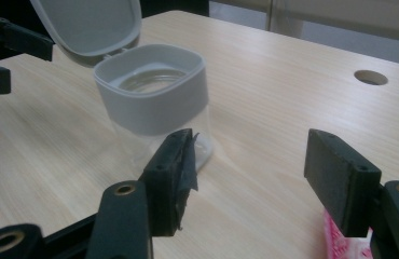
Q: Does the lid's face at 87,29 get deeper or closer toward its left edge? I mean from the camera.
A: Closer
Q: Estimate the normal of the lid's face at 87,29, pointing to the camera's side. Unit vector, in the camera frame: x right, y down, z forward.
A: [0.79, 0.32, -0.53]
